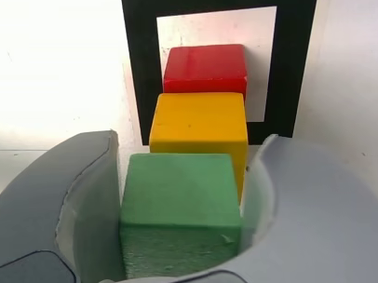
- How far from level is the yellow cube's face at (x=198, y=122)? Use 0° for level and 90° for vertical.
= 89°
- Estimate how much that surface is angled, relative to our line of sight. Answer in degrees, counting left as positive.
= 2
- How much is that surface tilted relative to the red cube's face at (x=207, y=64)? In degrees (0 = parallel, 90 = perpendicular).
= 0°
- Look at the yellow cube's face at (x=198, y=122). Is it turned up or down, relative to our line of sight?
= Up
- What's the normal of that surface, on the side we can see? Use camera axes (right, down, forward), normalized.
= [-0.03, -0.79, -0.61]
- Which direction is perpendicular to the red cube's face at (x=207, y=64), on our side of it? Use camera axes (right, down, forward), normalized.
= [-0.03, -0.79, -0.61]
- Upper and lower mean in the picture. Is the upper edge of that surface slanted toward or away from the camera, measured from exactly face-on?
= Away
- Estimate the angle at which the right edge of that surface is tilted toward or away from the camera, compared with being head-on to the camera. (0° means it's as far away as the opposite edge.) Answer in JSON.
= {"direction": "toward", "degrees": 3}
